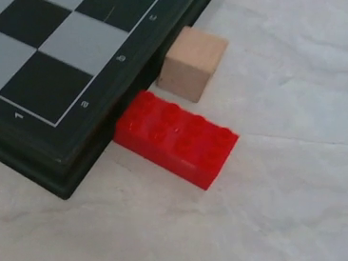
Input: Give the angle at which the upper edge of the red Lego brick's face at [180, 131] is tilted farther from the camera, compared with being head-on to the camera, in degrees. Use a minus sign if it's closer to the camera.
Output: 27
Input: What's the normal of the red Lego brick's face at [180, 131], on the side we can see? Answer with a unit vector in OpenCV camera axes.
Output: [0.21, -0.44, -0.87]
